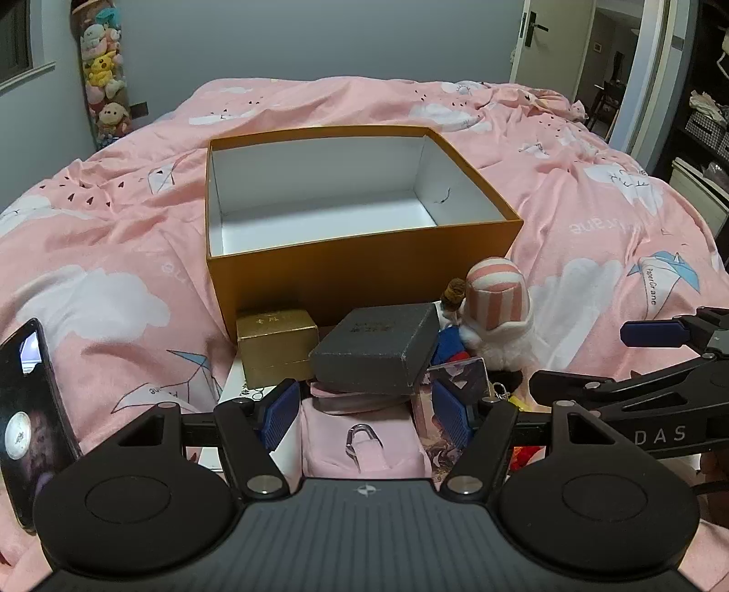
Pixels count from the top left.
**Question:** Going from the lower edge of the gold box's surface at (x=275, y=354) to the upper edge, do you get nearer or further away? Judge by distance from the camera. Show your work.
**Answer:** Normal (right, down, forward): [0.33, 0.33, -0.89]
Result: nearer

